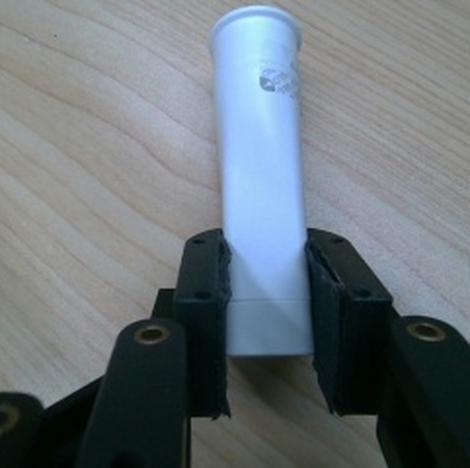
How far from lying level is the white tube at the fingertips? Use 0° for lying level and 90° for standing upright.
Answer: 5 degrees
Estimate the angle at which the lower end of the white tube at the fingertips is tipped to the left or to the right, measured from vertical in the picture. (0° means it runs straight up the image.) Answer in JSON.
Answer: {"direction": "right", "degrees": 3}
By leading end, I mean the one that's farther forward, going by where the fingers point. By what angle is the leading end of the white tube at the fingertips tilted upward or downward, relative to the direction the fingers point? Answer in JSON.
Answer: {"direction": "up", "degrees": 59}
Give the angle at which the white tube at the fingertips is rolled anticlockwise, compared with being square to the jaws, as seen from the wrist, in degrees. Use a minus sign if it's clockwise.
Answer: 2
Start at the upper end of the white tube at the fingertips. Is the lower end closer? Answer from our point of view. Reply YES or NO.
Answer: YES
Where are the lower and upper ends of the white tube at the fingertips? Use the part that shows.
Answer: (271, 354) and (255, 6)
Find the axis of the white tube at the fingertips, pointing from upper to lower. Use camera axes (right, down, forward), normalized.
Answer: [0.03, 0.97, -0.23]
